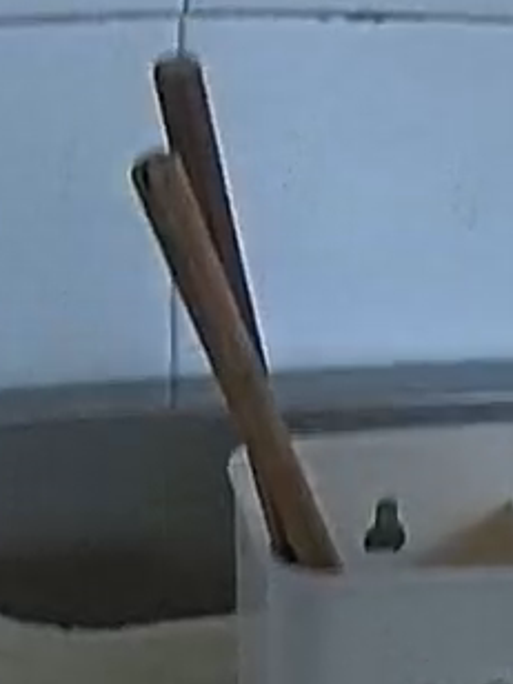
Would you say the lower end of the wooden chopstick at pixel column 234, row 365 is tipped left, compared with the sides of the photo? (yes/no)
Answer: No
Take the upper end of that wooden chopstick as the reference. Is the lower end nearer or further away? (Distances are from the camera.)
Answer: Further away
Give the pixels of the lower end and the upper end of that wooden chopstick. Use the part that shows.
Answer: column 321, row 578 and column 151, row 150
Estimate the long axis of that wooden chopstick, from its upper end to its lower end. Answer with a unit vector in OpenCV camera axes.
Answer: (0.27, 0.71, 0.64)
